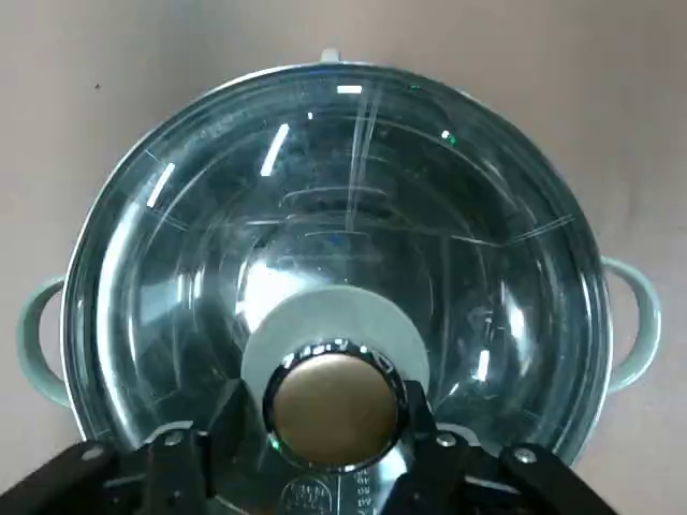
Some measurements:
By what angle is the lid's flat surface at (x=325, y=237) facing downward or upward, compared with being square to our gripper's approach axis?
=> up by 4 degrees
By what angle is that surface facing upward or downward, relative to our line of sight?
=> 0 degrees
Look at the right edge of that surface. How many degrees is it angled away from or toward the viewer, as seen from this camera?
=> toward by 4 degrees
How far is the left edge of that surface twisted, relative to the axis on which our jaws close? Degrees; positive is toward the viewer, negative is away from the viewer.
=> -1
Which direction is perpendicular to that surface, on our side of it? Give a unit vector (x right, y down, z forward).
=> x=-0.03, y=0.05, z=-1.00
